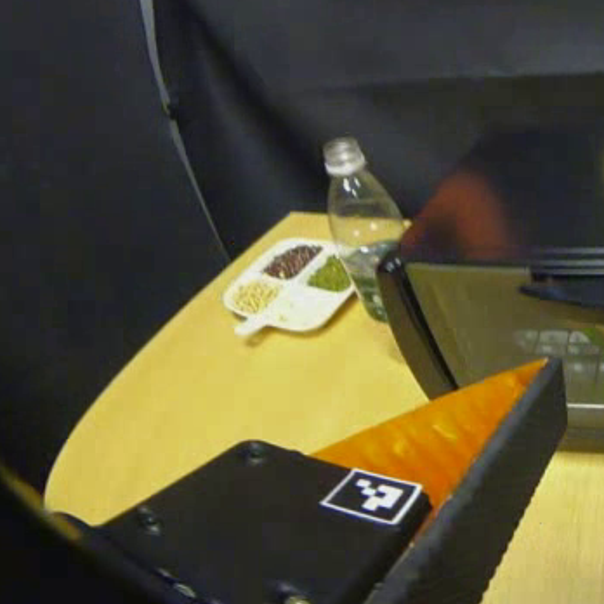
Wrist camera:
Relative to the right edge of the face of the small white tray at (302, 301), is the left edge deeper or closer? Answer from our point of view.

Deeper.

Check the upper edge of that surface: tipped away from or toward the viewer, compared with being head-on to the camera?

Away.

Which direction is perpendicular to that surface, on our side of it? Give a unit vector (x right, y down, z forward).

(-0.37, -0.69, -0.63)

